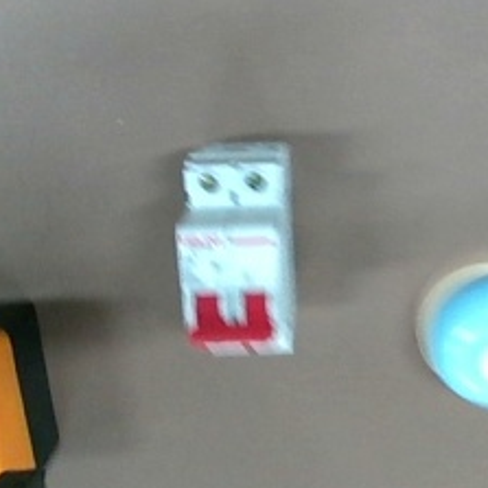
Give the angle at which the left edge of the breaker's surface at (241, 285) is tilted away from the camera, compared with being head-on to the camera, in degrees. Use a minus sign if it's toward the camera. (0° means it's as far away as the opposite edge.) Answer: 4
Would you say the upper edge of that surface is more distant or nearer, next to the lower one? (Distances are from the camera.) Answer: nearer
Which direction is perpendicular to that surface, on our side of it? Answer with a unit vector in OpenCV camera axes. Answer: (-0.06, 0.20, -0.98)
